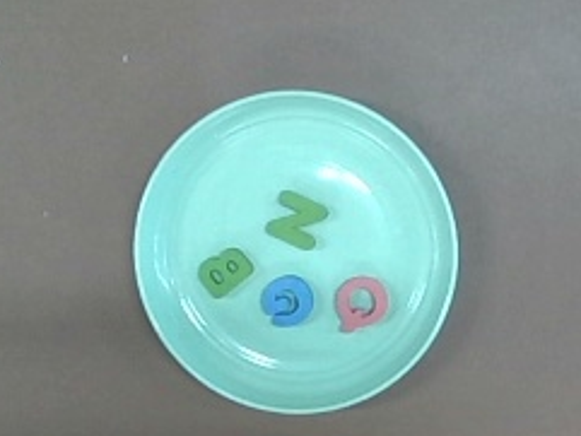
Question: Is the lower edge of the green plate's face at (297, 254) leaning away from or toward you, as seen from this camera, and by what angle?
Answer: 5 degrees away from me

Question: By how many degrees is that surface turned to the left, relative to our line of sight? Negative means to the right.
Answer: 7

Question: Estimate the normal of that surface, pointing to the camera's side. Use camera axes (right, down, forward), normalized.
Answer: [-0.13, 0.04, -0.99]

